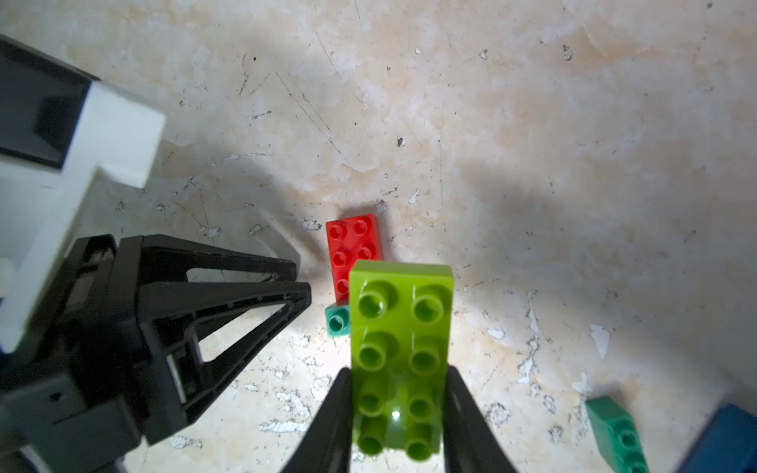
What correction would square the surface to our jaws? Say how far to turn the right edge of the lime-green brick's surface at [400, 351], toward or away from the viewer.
turn it 5 degrees away from the viewer
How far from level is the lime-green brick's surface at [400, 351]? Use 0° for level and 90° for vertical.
13 degrees
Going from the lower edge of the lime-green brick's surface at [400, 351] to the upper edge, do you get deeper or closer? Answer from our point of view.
closer
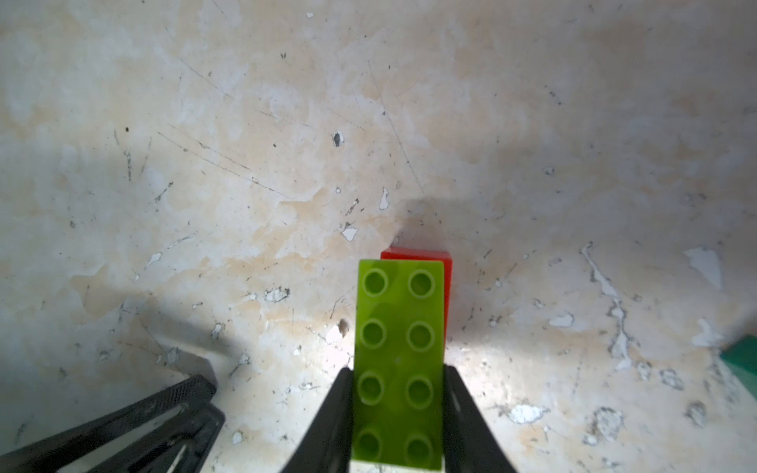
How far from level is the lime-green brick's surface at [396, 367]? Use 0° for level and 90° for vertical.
12 degrees
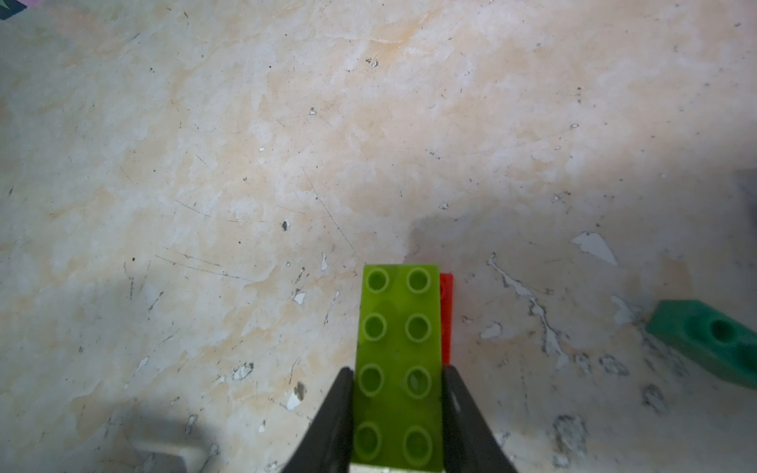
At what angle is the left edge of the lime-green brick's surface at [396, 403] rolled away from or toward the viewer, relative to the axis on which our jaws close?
4 degrees away
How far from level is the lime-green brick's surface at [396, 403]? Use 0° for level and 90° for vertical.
10 degrees
